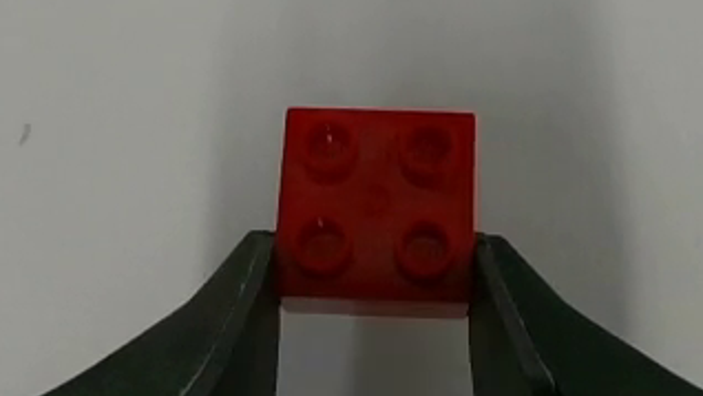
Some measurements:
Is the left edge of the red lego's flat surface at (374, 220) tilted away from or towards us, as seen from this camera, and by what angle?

3 deg away

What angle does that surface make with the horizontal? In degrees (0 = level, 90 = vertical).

6 deg

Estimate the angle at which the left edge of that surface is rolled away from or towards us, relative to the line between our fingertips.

2 deg away

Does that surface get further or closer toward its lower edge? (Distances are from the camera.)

closer

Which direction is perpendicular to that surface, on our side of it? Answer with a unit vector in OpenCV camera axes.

(-0.07, -0.20, -0.98)

